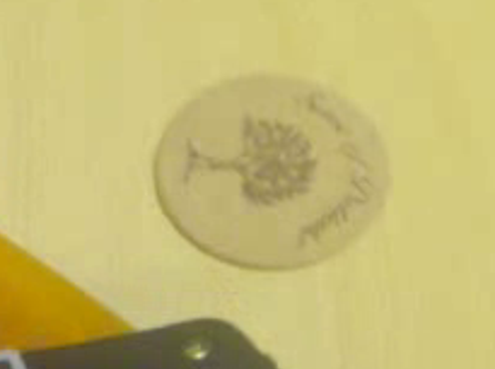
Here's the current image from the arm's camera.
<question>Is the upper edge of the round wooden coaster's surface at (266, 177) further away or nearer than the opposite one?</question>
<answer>Further away.</answer>
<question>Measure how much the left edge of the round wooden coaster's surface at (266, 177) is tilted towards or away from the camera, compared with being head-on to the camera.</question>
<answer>24 deg towards.</answer>
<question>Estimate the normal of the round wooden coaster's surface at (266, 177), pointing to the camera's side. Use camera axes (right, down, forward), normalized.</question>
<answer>(0.34, -0.45, -0.83)</answer>
